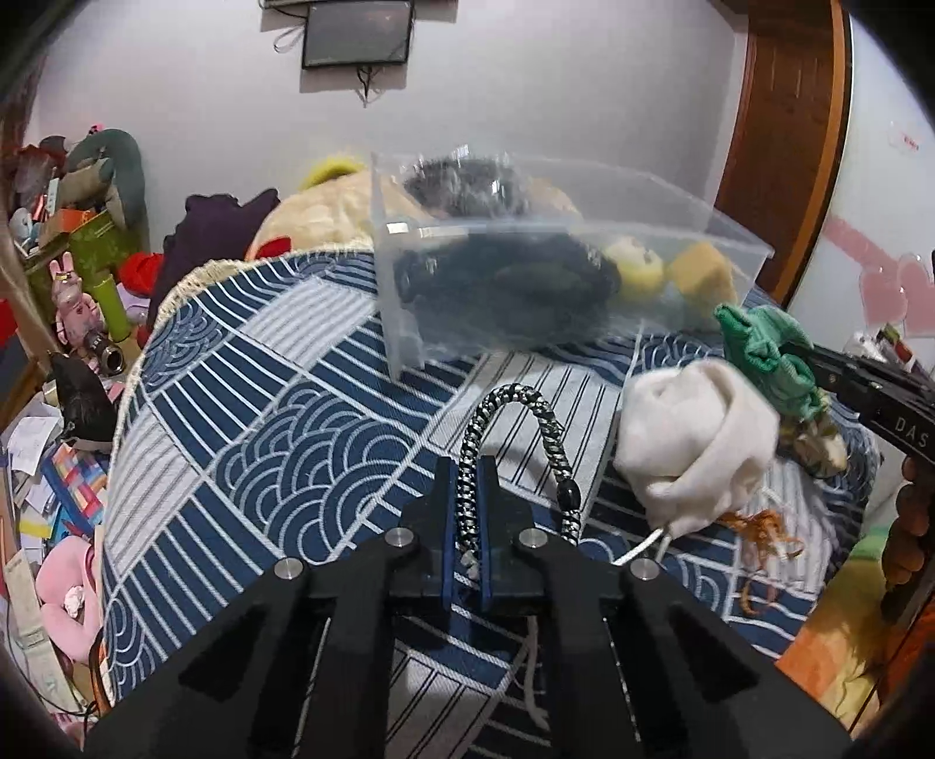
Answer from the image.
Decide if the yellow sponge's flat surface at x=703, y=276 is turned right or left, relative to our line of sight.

Right

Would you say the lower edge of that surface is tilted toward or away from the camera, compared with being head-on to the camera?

Away from the camera

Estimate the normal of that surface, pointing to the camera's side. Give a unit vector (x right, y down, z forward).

x=0.23, y=0.75, z=-0.62

